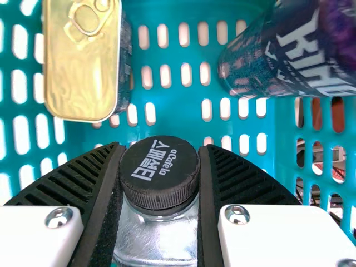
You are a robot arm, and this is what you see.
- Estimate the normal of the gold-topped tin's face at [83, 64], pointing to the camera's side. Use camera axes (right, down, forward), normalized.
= [0.01, 0.16, -0.99]
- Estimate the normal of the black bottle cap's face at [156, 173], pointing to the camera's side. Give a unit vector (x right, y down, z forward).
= [-0.03, -0.76, -0.65]
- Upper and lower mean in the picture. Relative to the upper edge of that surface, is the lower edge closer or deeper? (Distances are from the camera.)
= closer
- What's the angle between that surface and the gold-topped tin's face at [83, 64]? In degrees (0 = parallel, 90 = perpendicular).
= 58°
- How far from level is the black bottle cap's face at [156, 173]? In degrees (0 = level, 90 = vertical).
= 58°
